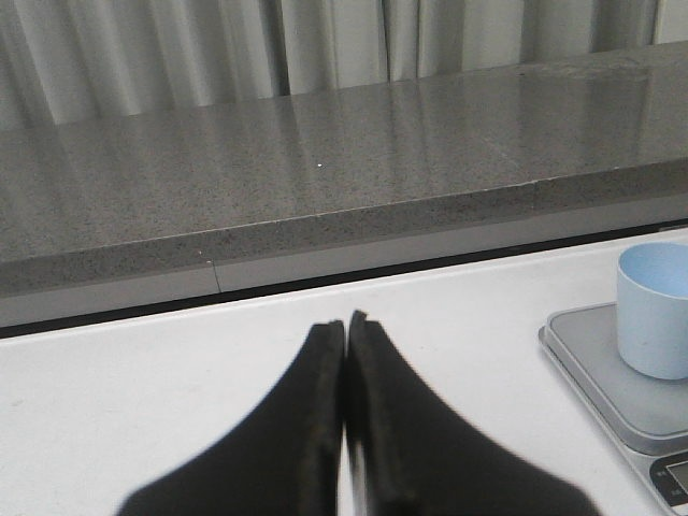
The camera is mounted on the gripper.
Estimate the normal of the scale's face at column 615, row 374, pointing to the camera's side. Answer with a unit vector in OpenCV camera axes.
[-0.15, -0.85, -0.51]

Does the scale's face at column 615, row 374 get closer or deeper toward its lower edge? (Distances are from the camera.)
closer

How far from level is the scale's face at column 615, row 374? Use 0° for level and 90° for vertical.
3°

